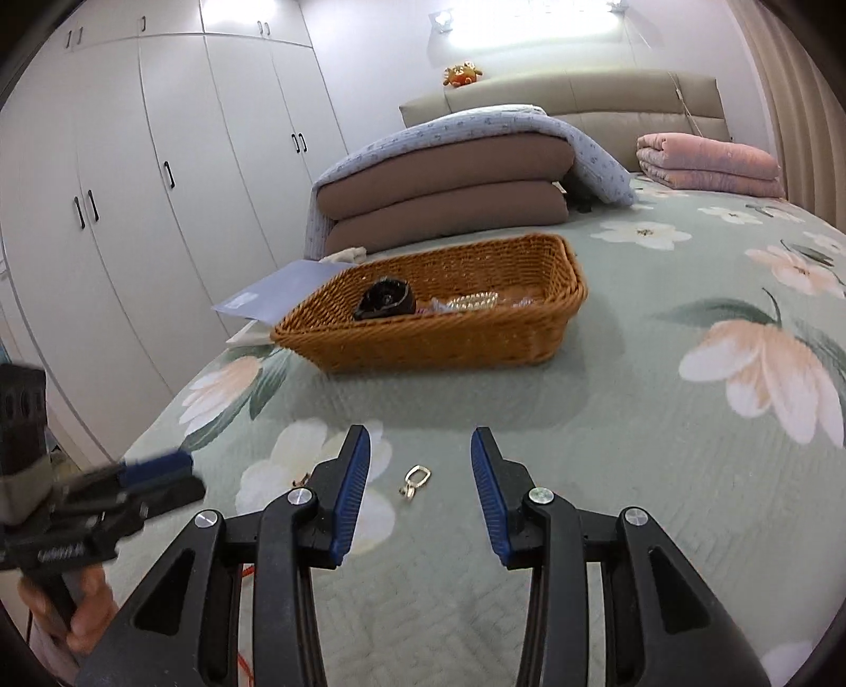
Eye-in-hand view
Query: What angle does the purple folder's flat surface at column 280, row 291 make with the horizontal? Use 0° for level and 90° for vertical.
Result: 17 degrees.
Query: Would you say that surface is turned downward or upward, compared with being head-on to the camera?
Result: Up.
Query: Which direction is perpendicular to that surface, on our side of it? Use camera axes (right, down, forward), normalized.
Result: (0.03, -0.84, -0.55)
